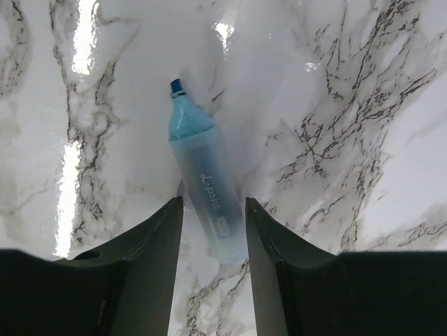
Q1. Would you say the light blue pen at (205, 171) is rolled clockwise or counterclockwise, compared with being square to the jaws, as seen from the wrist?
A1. Counterclockwise

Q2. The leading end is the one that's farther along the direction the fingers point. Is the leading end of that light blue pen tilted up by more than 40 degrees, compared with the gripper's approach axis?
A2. Yes

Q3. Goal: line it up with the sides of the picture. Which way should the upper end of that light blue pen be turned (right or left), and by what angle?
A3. Turn it right by 18 degrees

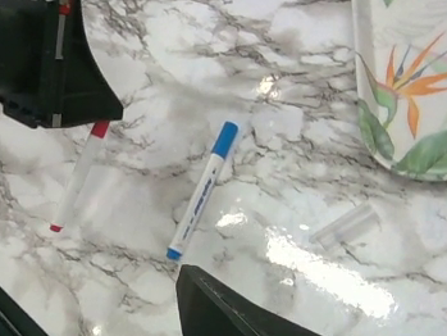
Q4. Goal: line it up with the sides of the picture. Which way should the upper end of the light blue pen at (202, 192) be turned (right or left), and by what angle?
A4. Turn it left by 24 degrees

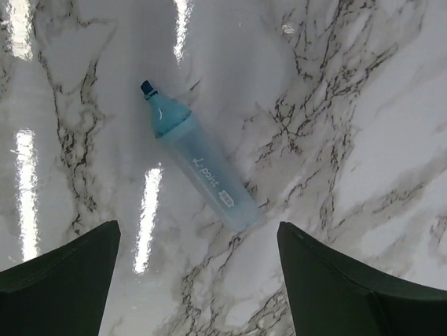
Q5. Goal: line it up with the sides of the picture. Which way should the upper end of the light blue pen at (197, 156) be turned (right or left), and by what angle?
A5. Turn it right by 36 degrees

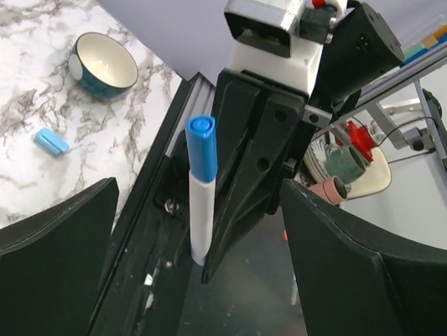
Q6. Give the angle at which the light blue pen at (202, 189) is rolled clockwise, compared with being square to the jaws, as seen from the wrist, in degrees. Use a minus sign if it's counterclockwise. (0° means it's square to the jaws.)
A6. 2

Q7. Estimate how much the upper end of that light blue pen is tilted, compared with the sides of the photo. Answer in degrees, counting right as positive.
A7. 1

